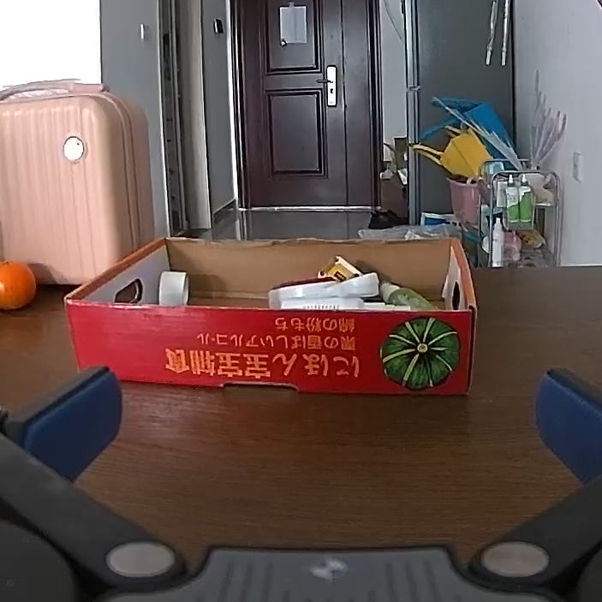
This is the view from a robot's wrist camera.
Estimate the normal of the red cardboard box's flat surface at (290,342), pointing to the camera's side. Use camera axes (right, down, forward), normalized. (-0.16, 0.37, -0.92)
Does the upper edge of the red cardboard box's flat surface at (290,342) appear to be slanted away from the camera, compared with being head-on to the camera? No.
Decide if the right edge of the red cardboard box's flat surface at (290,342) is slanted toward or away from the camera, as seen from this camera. Toward the camera.
